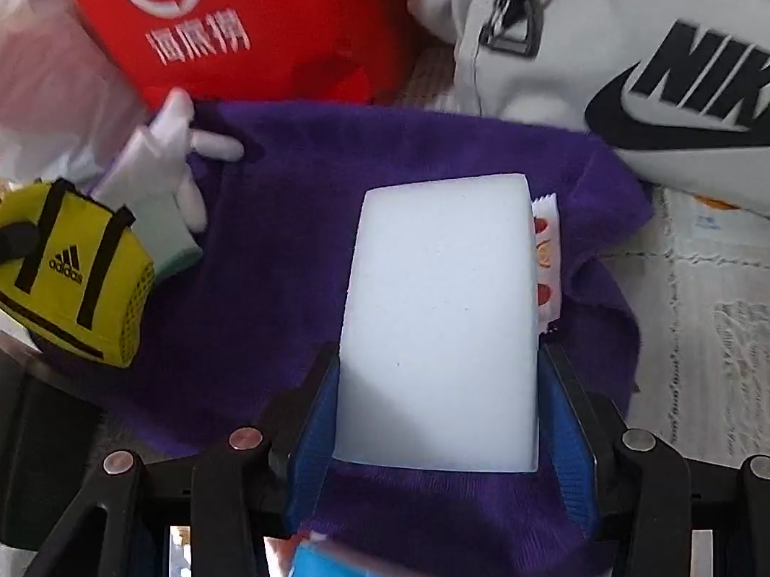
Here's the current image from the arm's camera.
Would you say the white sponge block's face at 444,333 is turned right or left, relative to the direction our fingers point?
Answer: left
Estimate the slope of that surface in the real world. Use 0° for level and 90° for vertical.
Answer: 12°
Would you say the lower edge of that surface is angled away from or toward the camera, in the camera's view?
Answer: toward the camera
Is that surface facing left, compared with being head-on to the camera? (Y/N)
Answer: Y
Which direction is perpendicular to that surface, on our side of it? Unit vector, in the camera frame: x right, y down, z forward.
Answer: (-0.39, -0.32, -0.86)
